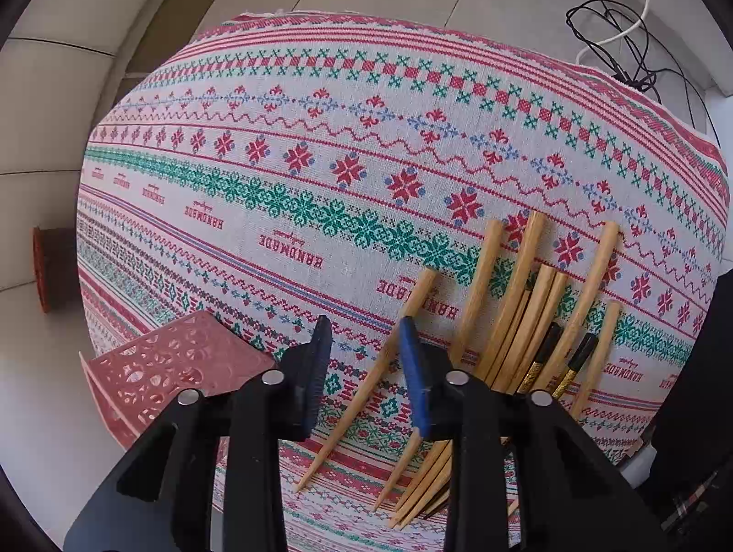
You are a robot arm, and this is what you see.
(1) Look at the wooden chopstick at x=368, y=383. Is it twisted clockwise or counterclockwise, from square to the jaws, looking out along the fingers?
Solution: clockwise
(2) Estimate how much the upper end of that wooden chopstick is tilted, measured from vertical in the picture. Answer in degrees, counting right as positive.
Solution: 31
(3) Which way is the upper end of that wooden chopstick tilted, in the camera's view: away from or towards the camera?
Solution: towards the camera
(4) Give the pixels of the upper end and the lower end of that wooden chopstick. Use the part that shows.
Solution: x=431, y=267 and x=297, y=491
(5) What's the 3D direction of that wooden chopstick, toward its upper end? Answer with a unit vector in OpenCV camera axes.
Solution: (0.39, -0.87, -0.31)
